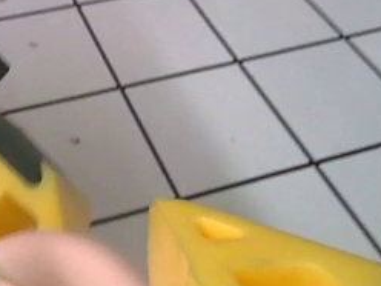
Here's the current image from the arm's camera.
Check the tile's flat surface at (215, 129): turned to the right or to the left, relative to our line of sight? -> right
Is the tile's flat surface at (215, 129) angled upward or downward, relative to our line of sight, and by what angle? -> up by 40 degrees
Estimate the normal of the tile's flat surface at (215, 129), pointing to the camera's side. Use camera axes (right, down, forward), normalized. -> (0.19, -0.60, -0.77)
